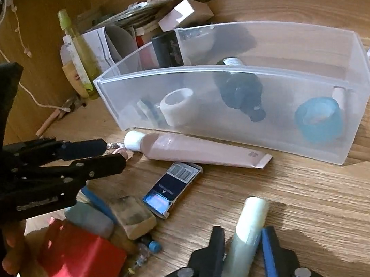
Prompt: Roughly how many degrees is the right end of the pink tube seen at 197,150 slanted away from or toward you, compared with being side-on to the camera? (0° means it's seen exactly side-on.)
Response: 31 degrees toward

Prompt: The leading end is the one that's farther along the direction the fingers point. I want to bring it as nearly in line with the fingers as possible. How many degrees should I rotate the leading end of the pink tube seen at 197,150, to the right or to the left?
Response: Turn it 73 degrees right

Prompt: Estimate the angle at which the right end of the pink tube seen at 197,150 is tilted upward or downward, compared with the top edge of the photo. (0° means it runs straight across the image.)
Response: 8 degrees down

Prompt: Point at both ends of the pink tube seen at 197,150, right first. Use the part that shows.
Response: 271,162 and 124,141

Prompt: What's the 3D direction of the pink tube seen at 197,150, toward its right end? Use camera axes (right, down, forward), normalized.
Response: x=0.85, y=0.10, z=-0.51

